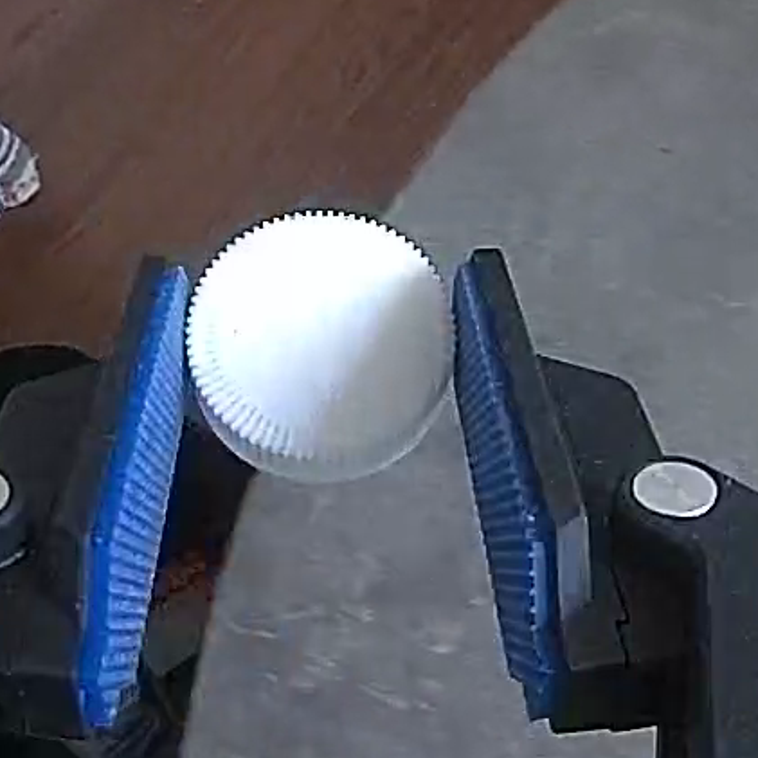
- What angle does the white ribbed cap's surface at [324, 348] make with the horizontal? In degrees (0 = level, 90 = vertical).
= 22 degrees.
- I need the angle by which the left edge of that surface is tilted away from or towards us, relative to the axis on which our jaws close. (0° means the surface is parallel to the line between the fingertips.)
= 5 degrees towards.
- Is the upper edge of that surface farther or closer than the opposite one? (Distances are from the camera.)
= Farther.
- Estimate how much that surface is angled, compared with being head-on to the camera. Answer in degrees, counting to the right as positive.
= 6
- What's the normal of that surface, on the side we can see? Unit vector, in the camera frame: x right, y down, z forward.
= x=0.15, y=-0.16, z=-0.98
